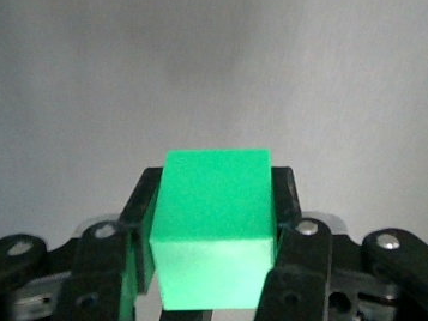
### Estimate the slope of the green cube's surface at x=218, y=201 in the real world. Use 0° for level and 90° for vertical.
88 degrees

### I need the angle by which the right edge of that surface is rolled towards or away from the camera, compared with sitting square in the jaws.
away from the camera by 1 degree

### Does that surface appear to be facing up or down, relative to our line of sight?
up

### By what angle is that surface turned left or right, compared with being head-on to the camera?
left by 2 degrees

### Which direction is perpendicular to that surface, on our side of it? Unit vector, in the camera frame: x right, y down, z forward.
x=-0.04, y=-0.69, z=-0.72

